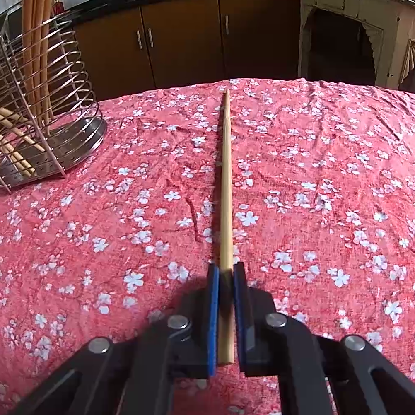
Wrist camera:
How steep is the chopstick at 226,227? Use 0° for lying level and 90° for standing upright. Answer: 0°.
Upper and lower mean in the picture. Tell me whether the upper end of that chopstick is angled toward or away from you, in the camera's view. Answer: Away.
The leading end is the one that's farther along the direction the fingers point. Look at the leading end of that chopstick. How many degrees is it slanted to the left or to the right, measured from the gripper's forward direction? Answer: 0°.
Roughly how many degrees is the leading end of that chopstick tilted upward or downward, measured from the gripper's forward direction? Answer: Up by 36°.
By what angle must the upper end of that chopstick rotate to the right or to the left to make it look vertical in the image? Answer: 0°.
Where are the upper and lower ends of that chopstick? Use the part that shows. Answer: 226,89 and 226,364
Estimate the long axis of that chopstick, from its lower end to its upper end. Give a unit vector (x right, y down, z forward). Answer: (0.05, -0.76, 0.64)
